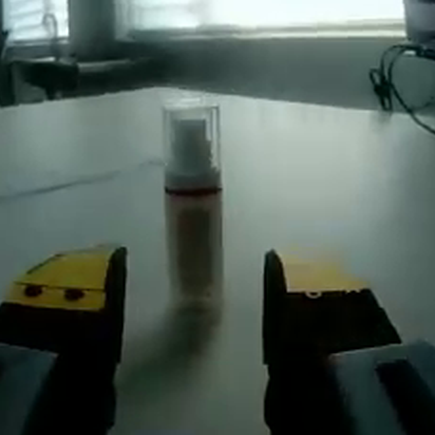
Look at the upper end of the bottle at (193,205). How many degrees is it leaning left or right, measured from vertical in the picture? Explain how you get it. Ends: upper (190,100); lower (195,309)
Result: 1 deg left
